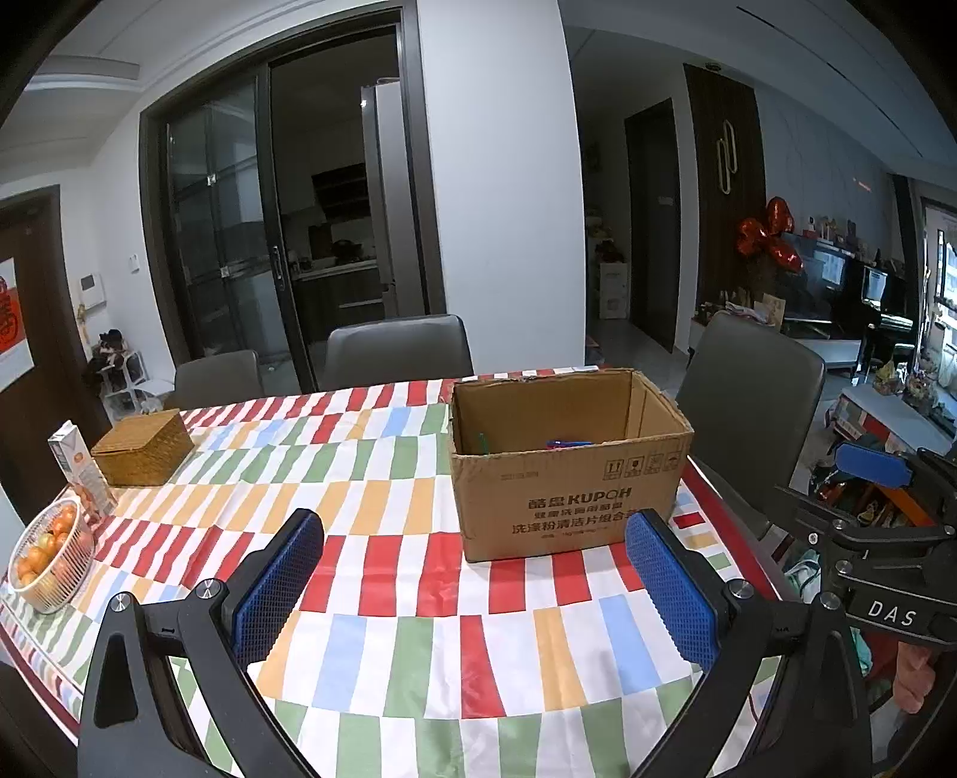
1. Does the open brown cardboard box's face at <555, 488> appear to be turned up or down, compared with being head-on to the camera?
down
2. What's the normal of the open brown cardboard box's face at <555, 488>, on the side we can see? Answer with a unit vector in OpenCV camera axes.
x=0.04, y=0.46, z=-0.89
